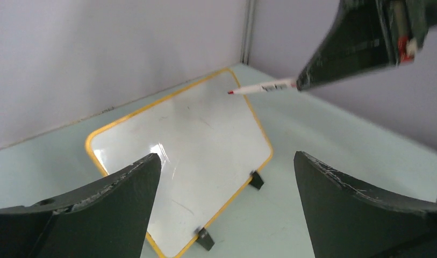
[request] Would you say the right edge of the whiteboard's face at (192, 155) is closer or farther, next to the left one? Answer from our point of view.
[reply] farther
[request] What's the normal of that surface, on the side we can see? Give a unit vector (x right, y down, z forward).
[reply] [0.59, -0.19, -0.79]
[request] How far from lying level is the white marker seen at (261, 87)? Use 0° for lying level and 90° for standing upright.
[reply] 18°
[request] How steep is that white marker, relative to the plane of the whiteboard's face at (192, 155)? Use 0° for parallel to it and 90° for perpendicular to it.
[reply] 54°
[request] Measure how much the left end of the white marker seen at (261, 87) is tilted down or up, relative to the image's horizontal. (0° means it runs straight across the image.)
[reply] 9° down
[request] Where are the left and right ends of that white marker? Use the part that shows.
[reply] (228, 93) and (296, 82)
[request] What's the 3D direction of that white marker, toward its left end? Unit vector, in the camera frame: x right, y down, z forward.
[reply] [-0.95, 0.12, 0.29]
